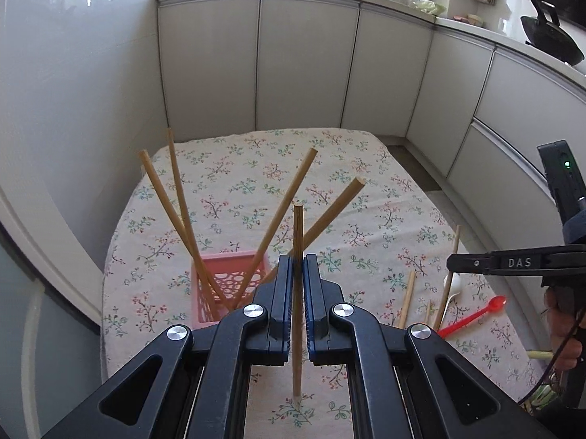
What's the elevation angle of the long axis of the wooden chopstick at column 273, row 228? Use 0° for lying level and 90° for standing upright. 51 deg
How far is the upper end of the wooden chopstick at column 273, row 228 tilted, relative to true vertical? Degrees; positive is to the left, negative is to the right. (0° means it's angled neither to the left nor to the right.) -29
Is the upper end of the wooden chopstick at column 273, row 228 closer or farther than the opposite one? Closer
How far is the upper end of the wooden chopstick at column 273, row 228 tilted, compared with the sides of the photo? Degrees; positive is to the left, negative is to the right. -27
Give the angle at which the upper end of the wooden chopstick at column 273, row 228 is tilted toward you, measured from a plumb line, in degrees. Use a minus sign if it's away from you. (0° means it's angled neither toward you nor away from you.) -31
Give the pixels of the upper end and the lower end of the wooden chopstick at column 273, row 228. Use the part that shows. column 314, row 149 and column 232, row 307
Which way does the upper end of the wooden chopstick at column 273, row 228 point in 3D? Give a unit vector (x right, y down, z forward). [0.46, -0.86, -0.21]
